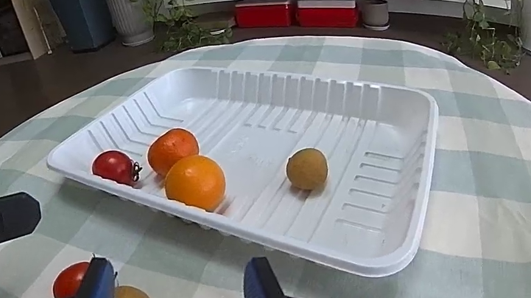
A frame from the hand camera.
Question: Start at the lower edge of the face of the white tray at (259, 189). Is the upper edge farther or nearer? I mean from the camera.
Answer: farther

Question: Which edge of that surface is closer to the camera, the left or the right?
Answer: the right edge

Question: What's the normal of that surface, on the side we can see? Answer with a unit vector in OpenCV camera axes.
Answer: (-0.10, -0.83, -0.55)

